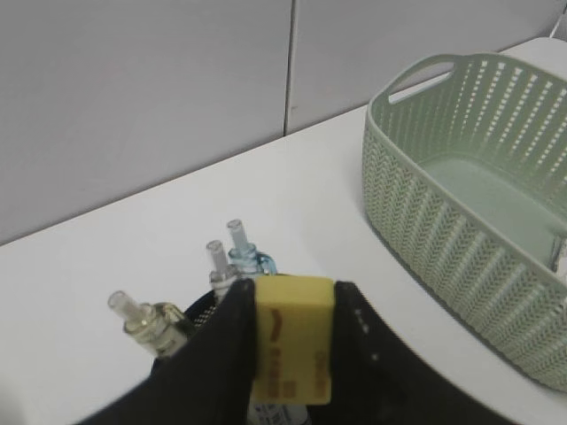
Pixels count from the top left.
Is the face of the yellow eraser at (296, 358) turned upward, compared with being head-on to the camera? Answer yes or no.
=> no
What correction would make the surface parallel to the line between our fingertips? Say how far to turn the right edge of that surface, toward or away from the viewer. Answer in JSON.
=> {"turn": "toward", "degrees": 6}
